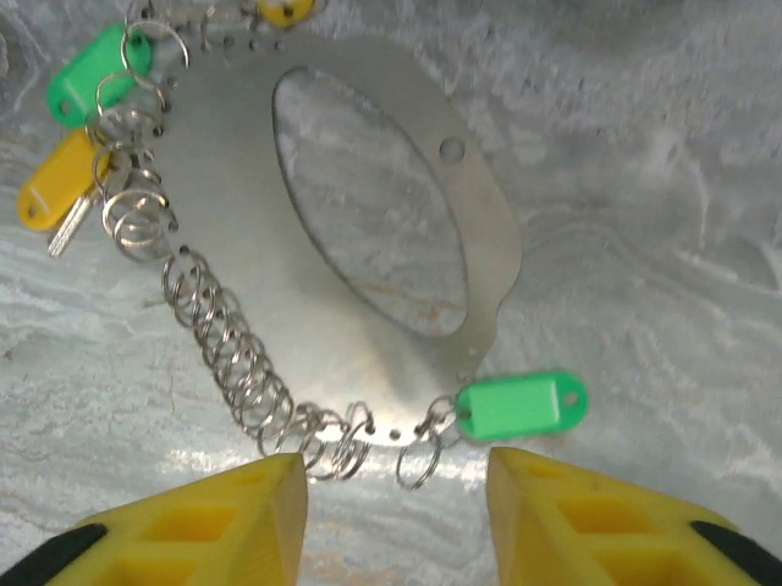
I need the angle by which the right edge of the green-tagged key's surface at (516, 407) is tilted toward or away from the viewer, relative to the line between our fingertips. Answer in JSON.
{"direction": "toward", "degrees": 3}
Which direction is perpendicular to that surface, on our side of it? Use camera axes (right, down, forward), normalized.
x=-0.07, y=-0.01, z=-1.00
